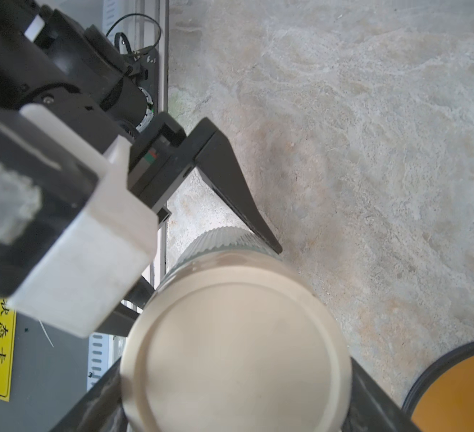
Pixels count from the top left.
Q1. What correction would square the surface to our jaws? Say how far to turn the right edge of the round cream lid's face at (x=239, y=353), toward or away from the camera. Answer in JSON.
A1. {"turn": "none", "degrees": 0}

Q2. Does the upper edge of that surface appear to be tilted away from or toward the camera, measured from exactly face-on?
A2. Toward

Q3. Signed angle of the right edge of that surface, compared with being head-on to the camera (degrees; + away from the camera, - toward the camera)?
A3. 1

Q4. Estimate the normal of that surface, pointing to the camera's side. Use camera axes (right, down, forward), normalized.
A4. (0.00, 0.10, -1.00)

